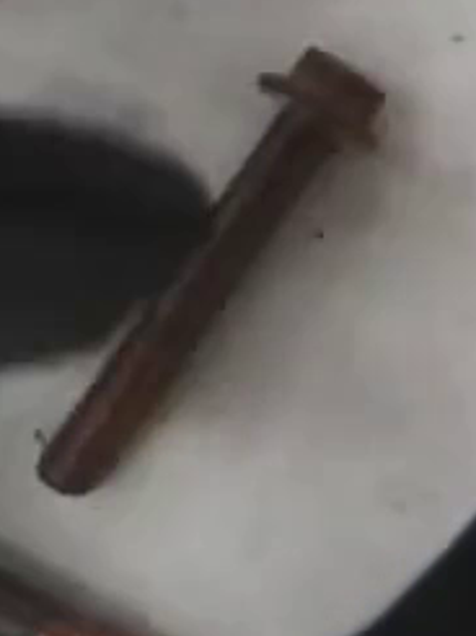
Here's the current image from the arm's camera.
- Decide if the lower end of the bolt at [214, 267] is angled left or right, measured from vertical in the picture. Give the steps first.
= Ends: lower [59, 491]; upper [352, 68]
Result: left
